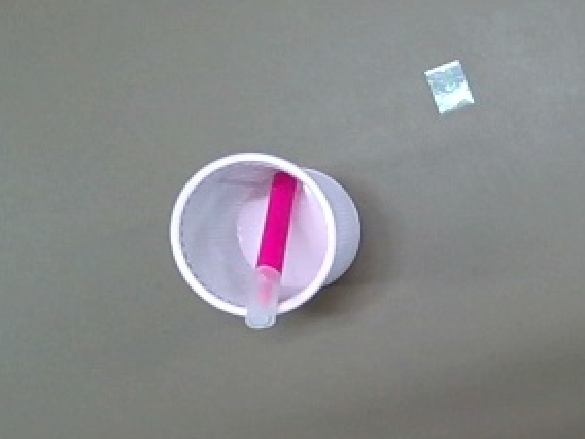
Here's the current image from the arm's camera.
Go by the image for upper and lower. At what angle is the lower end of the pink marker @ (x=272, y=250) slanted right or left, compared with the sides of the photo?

10 degrees left.

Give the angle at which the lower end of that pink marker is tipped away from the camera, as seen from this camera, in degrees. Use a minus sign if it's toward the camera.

-27

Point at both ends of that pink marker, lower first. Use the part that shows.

(x=258, y=327) and (x=286, y=173)

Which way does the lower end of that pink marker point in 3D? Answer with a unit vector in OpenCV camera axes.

x=-0.15, y=0.86, z=-0.48

